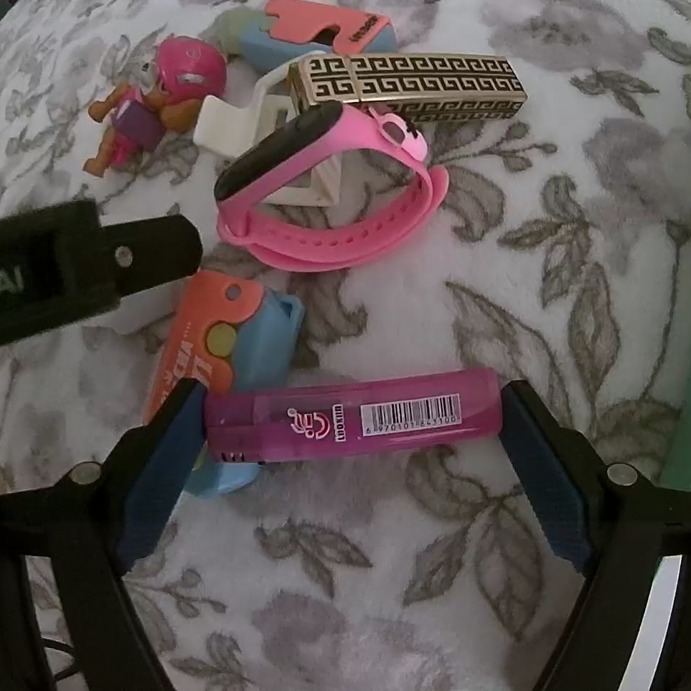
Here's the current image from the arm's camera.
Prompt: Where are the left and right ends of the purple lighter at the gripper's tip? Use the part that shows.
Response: (204, 430) and (503, 398)

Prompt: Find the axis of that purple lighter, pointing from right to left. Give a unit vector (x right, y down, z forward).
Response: [-0.99, 0.11, 0.03]

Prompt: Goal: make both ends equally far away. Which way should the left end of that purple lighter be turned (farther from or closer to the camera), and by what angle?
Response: turn it 2° closer to the camera

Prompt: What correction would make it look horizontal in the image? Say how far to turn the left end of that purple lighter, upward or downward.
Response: turn it 6° up

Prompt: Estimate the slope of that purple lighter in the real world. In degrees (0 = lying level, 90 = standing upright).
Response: 14°

